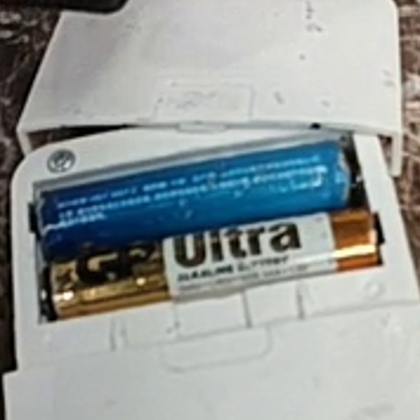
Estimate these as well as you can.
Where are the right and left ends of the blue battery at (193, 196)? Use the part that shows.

(350, 171) and (36, 226)

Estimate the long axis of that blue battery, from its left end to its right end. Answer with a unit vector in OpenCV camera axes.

x=0.98, y=-0.17, z=-0.05

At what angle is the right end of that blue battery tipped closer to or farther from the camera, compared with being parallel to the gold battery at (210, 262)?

Closer to the camera by 1 degree

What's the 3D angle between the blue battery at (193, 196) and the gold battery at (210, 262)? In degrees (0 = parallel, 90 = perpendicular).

1 degree

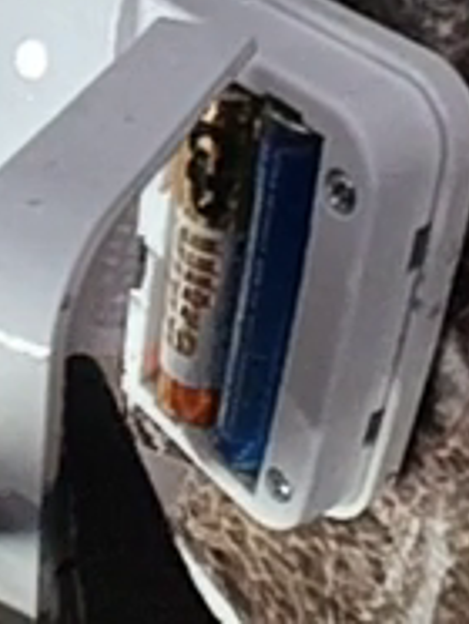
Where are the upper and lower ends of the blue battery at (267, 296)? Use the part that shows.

(296, 118) and (232, 473)

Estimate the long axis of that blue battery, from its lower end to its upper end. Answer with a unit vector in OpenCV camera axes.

x=0.12, y=-0.78, z=-0.61

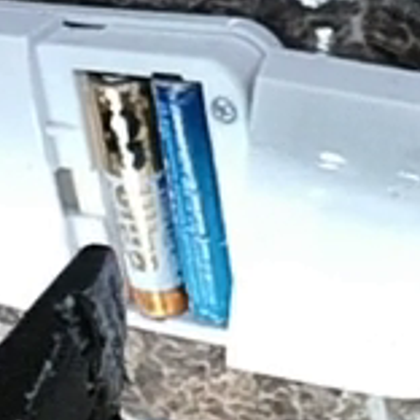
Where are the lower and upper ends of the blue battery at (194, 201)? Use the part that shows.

(215, 325) and (175, 76)

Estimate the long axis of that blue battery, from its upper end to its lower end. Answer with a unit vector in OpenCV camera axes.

x=0.12, y=0.85, z=0.51

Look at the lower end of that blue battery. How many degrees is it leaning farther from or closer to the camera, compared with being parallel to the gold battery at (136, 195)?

0 degrees

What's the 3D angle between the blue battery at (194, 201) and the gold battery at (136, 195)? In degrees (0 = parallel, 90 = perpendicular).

0 degrees

